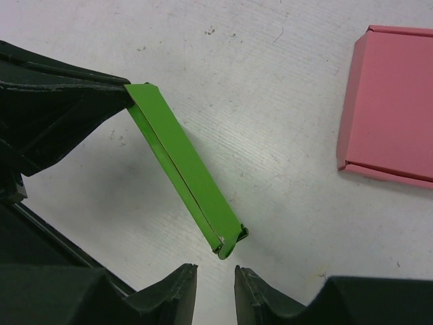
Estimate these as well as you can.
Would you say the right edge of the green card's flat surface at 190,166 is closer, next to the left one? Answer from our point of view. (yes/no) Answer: No
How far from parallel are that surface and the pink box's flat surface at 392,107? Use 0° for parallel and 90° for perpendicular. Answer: 46 degrees
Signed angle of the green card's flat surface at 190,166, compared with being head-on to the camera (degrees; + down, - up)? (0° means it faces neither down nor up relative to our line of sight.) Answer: -27
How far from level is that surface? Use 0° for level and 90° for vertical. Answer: 46 degrees
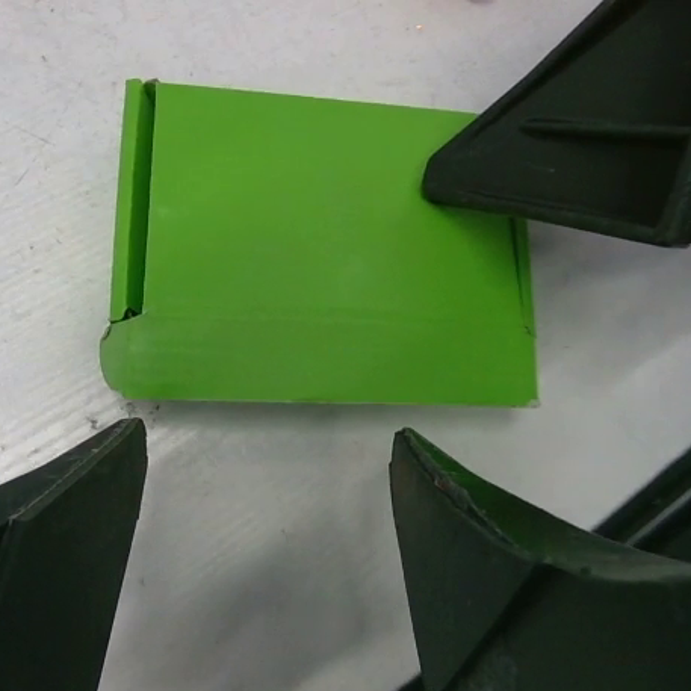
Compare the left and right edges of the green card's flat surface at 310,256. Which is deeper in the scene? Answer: The right edge
